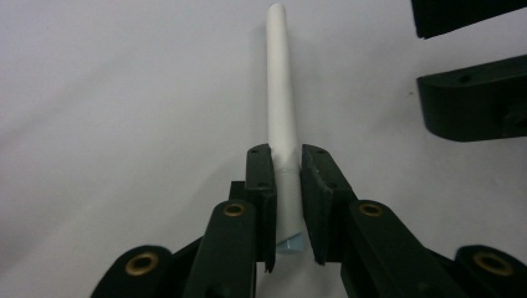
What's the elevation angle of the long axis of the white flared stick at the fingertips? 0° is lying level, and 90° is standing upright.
0 degrees
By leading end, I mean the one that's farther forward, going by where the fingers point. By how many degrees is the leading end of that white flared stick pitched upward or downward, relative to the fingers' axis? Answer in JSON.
{"direction": "up", "degrees": 40}
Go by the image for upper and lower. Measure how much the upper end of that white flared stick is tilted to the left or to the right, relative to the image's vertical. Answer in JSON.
{"direction": "left", "degrees": 4}
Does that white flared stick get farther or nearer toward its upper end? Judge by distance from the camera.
Farther
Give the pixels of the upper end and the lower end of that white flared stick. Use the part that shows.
(273, 4) and (292, 252)
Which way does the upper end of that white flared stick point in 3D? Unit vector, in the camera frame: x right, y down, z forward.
x=-0.02, y=-0.84, z=0.53
